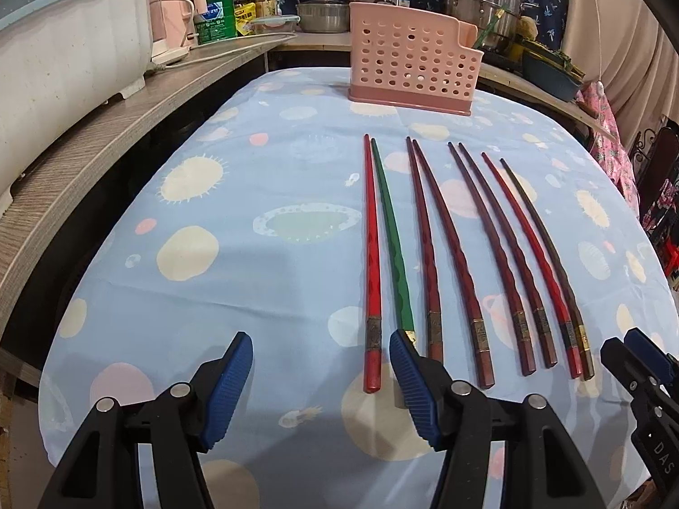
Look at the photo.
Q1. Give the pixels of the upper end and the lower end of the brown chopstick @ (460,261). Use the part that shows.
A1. (413,140) and (487,388)

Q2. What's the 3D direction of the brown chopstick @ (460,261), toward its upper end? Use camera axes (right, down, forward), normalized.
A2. x=0.00, y=-0.78, z=0.62

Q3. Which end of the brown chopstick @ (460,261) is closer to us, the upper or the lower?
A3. lower

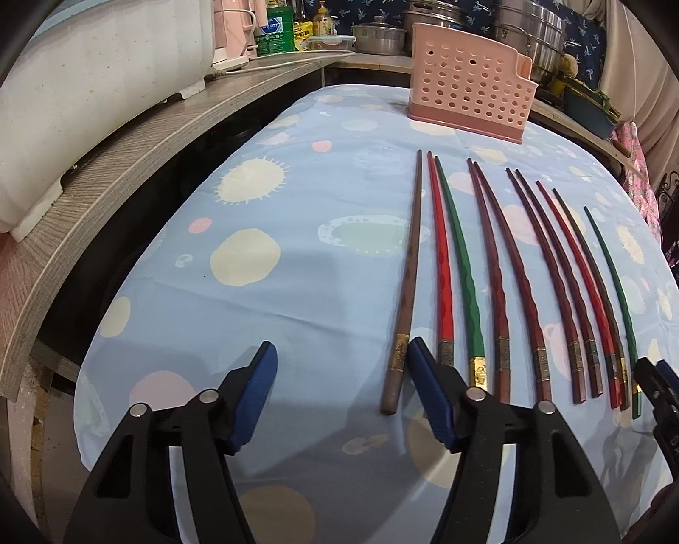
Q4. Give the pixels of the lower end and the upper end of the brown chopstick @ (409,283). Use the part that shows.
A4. (385,414) and (419,149)

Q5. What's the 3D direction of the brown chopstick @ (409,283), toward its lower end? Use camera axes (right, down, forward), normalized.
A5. x=-0.26, y=0.78, z=-0.57

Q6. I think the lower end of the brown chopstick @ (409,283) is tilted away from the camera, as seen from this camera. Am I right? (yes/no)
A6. no

